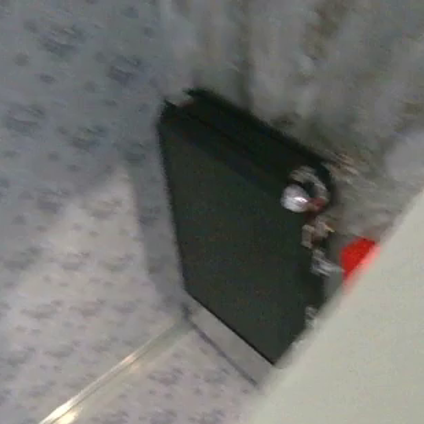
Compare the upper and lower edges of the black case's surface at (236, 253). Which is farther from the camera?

the lower edge

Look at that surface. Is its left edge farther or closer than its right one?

farther

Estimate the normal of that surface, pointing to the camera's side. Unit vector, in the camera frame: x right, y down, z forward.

(-0.74, 0.49, -0.47)

